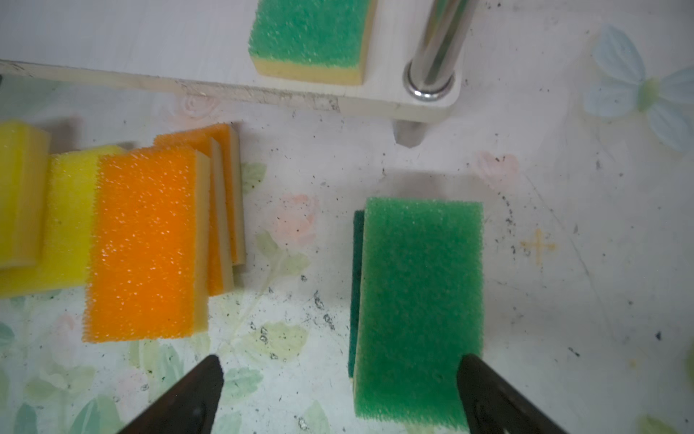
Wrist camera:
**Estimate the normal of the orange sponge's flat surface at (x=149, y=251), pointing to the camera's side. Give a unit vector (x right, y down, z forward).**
x=-0.08, y=-0.19, z=-0.98

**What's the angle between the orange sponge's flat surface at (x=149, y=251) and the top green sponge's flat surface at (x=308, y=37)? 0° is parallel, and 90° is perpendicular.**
5 degrees.

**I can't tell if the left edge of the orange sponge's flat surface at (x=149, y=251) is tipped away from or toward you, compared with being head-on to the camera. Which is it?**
Away.

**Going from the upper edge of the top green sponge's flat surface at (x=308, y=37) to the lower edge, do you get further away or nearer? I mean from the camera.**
Nearer.

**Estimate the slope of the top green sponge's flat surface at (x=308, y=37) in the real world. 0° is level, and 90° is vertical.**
6 degrees.

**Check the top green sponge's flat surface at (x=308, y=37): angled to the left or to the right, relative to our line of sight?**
Left.

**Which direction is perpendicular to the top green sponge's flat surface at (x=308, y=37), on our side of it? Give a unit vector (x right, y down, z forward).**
x=-0.09, y=-0.11, z=-0.99

